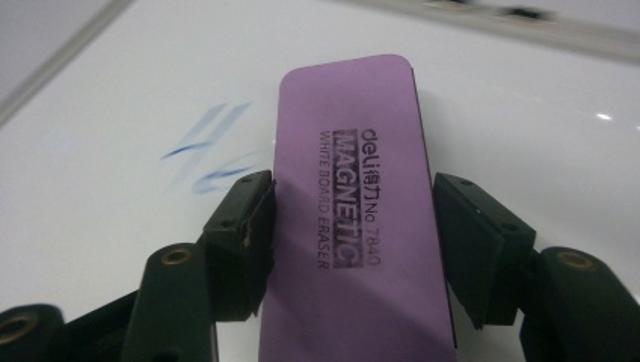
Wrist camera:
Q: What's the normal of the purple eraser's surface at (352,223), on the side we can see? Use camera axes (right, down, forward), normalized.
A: [-0.19, -0.39, -0.90]
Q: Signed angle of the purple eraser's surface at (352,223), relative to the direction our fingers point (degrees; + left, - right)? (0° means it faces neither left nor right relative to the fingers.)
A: 15
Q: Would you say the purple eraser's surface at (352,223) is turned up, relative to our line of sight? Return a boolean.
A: true
